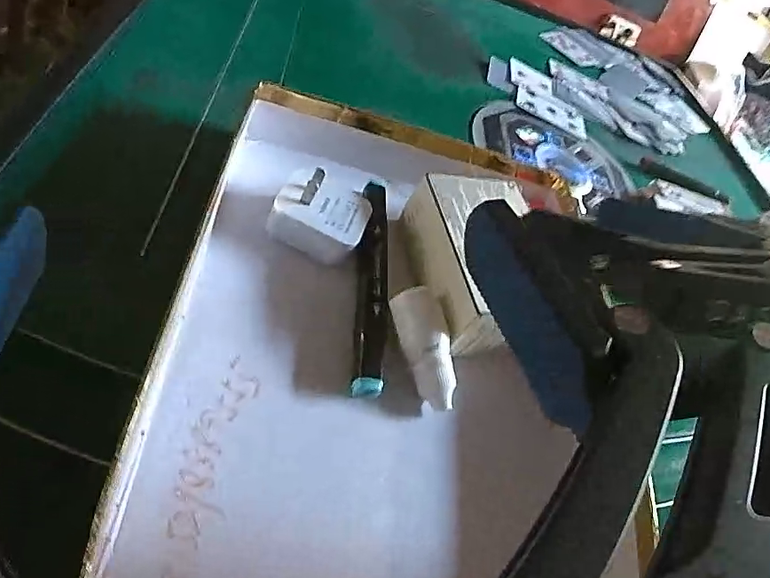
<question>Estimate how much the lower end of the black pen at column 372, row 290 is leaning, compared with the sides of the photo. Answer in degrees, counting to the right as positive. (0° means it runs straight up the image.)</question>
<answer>-3</answer>
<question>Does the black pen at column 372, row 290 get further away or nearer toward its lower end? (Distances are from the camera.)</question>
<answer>Nearer.</answer>
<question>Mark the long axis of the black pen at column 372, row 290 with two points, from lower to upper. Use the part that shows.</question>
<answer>column 364, row 397 and column 376, row 182</answer>
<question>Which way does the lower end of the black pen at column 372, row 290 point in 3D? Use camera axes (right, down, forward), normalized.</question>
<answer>(-0.01, 0.82, -0.57)</answer>
